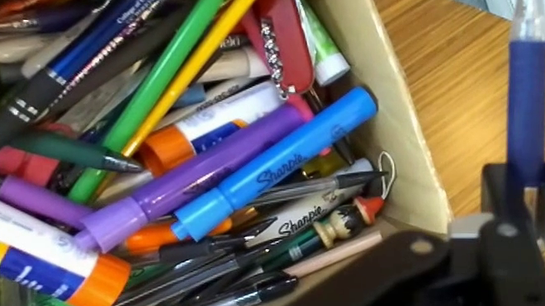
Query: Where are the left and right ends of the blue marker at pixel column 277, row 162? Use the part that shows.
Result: column 174, row 234 and column 372, row 96
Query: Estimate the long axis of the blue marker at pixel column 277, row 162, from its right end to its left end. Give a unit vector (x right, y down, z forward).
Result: (-0.80, 0.57, -0.18)
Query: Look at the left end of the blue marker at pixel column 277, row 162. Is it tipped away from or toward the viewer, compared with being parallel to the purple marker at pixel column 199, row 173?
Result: away
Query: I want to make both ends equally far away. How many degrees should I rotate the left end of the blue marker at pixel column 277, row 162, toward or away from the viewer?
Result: turn it 10 degrees away from the viewer
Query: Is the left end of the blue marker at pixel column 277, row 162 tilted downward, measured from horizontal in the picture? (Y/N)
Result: Y
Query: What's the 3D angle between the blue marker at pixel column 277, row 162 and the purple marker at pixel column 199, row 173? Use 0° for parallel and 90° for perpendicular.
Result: 12 degrees
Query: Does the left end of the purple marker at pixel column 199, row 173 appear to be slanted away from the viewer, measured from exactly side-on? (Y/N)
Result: N
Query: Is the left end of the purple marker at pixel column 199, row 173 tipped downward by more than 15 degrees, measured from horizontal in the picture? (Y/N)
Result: Y
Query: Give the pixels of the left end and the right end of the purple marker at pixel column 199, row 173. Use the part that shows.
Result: column 79, row 246 and column 304, row 109
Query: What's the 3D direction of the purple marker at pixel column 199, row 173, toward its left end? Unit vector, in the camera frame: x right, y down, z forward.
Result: (-0.78, 0.51, -0.37)
